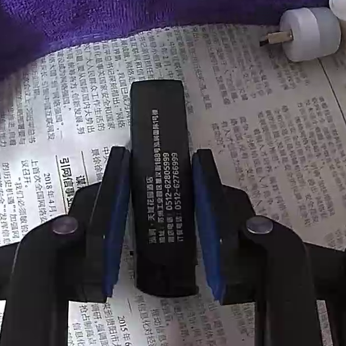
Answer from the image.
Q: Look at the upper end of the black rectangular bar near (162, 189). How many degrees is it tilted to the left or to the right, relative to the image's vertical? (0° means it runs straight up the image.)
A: to the left by 2 deg
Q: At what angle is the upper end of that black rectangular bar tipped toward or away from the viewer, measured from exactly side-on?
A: away from the viewer by 10 deg
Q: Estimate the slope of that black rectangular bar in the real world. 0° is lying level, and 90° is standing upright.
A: 3 deg
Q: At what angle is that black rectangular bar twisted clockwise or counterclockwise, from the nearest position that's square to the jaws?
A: counterclockwise by 3 deg
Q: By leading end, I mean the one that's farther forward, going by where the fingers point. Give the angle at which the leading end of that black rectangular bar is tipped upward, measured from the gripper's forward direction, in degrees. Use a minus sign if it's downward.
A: 46
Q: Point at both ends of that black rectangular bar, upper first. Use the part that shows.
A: (158, 79) and (166, 298)
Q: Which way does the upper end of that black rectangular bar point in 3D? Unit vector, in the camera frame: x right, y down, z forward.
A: [-0.05, -0.98, 0.20]
